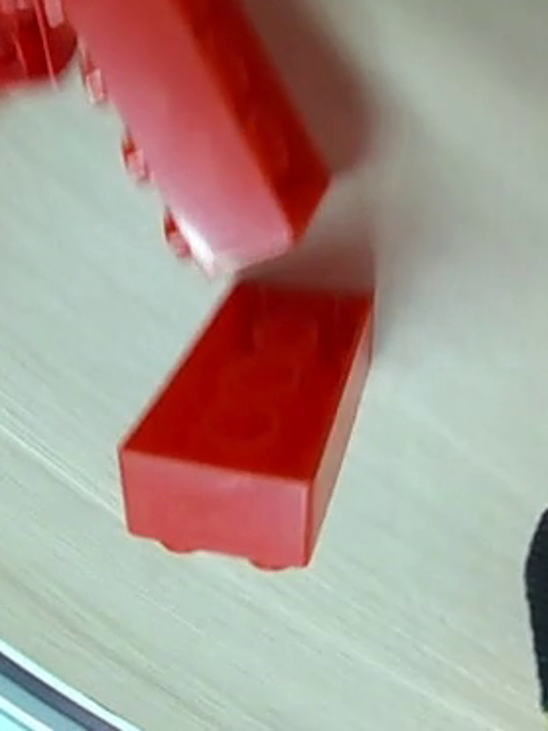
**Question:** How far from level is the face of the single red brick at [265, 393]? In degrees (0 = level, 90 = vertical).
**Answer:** 90°

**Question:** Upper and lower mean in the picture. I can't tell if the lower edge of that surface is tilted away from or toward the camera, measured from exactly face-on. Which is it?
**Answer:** Toward the camera

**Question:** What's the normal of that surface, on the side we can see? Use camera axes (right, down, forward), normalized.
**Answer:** x=0.03, y=-0.85, z=-0.53

